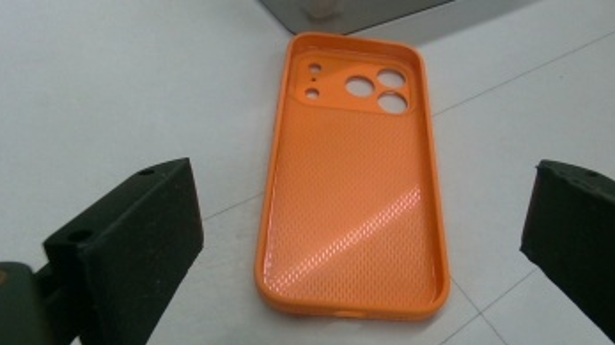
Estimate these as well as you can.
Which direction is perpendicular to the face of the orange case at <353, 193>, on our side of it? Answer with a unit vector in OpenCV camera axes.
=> x=0.06, y=-0.60, z=-0.80
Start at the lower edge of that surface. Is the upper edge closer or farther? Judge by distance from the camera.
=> Farther
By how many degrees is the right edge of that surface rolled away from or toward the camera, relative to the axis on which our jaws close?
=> Away by 7 degrees
